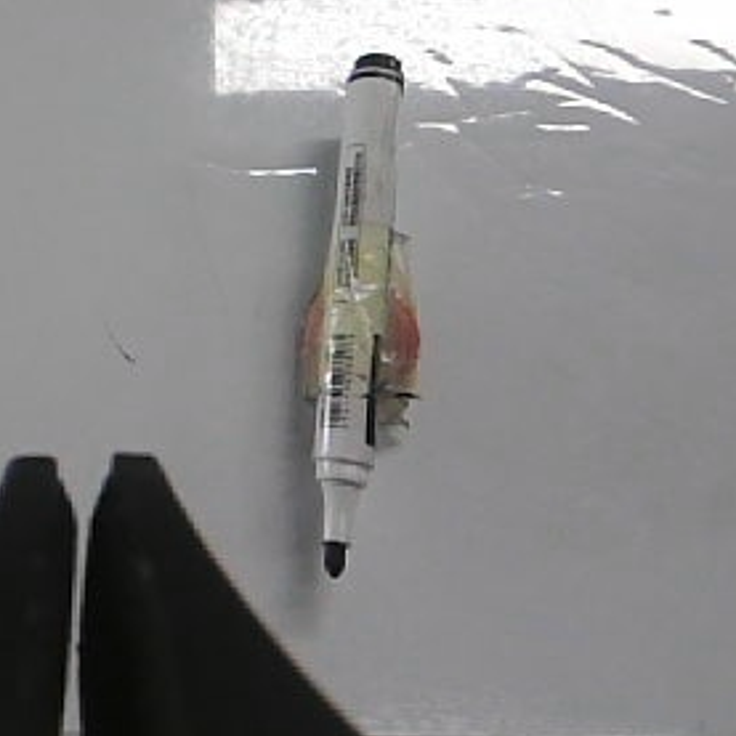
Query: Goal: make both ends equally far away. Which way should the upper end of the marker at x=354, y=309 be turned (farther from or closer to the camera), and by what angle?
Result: turn it closer to the camera by 18°
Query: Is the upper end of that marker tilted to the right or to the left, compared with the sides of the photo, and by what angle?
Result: right by 5°
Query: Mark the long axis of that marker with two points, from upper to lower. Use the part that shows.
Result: x=376, y=53 and x=331, y=575
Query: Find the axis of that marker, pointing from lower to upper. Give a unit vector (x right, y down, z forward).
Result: [0.09, -0.96, 0.26]
